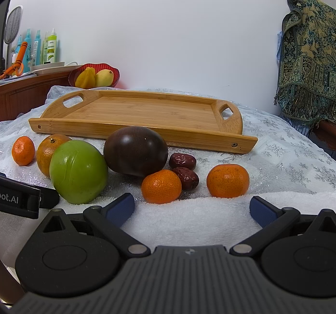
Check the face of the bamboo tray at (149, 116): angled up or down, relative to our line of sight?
up
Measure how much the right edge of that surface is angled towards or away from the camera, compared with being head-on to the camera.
away from the camera by 5°
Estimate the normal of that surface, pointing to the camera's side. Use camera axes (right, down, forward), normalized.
[0.05, -0.87, -0.49]
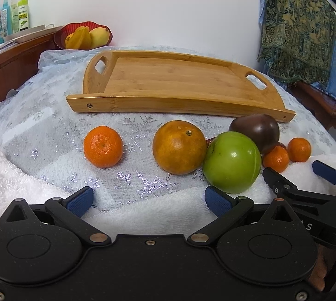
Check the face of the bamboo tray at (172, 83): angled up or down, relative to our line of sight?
up
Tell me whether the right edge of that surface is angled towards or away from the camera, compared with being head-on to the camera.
away from the camera
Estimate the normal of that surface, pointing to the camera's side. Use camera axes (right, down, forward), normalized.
[0.13, -0.70, -0.70]
